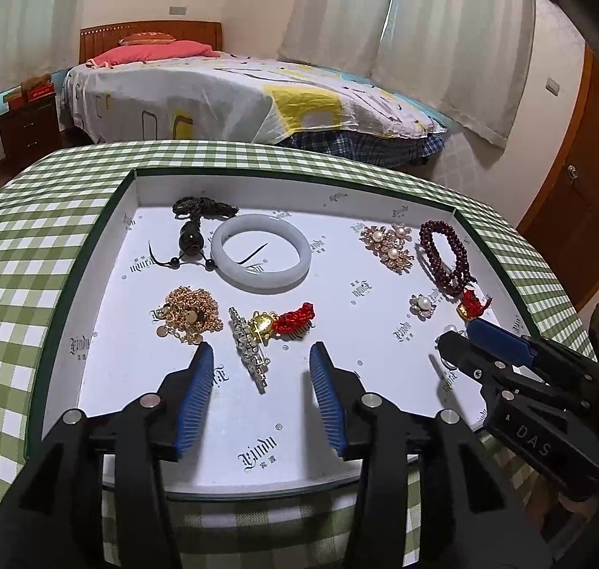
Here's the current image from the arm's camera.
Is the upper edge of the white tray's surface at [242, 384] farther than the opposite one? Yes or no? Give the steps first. Normal (right, down, forward): [0.25, -0.64, -0.73]
Result: Yes
